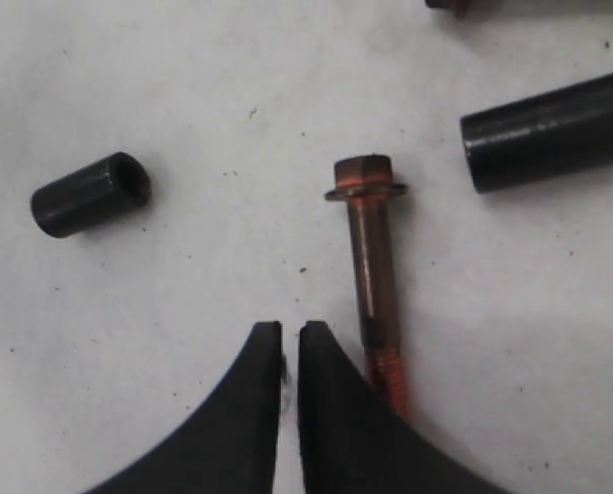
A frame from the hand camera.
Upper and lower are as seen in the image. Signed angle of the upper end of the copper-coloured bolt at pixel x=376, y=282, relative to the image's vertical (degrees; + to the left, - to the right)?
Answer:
6
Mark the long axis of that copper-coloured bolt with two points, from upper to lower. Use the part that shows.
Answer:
x=363, y=155 and x=390, y=419
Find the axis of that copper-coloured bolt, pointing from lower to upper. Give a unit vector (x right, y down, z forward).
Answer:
[-0.10, -0.99, -0.07]
